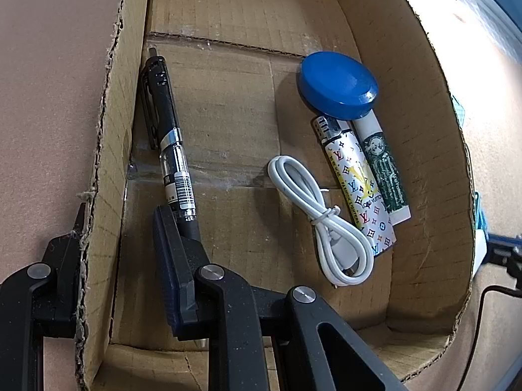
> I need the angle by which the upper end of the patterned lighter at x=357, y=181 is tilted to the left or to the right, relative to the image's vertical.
to the left by 22°
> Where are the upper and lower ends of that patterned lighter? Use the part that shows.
x=324, y=112 and x=382, y=252
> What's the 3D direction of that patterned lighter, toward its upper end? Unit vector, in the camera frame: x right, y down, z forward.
(-0.35, -0.92, 0.18)
